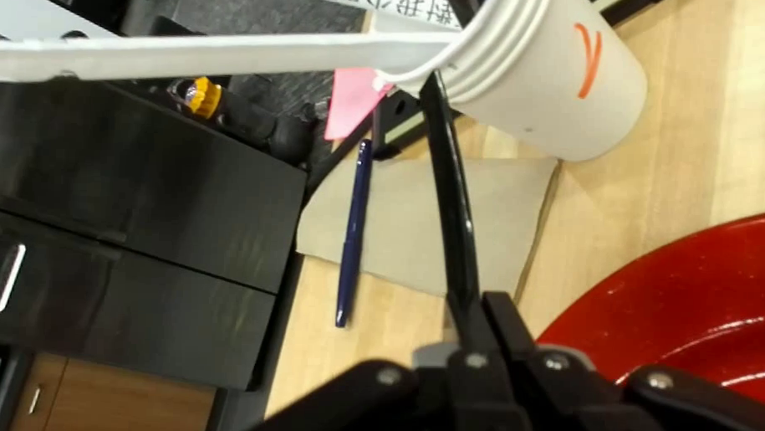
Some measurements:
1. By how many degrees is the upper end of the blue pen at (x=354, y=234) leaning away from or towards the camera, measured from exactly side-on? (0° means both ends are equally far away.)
Away from the camera by 21°.
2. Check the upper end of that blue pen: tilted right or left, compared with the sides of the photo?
Right.
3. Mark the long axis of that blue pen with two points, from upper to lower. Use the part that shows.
(x=368, y=139) and (x=341, y=327)
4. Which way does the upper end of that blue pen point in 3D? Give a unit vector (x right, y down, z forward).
x=0.12, y=-0.91, z=0.39
